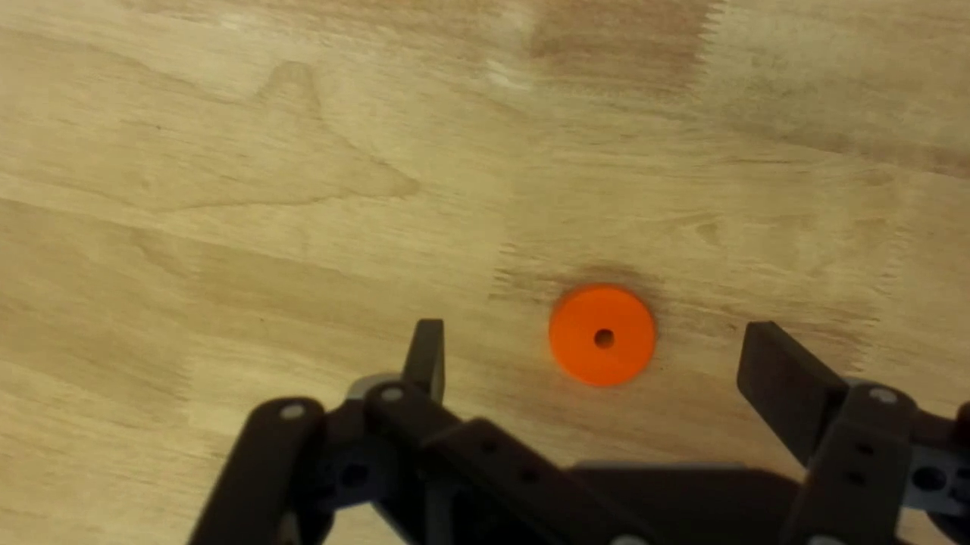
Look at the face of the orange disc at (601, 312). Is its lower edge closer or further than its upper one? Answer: Further
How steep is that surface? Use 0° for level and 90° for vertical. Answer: 1°
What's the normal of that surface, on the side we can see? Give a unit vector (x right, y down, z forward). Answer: x=-0.10, y=0.14, z=-0.98
